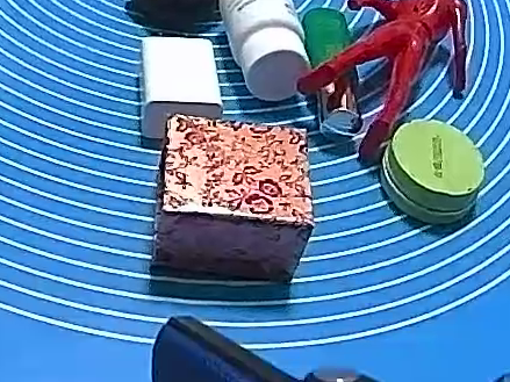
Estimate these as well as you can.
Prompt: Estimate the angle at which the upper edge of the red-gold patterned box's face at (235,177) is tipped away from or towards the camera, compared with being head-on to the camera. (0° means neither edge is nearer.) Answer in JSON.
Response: {"direction": "away", "degrees": 43}

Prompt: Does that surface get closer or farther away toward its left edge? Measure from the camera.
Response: Closer.

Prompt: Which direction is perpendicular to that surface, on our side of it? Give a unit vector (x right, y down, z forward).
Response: x=0.20, y=-0.66, z=-0.73

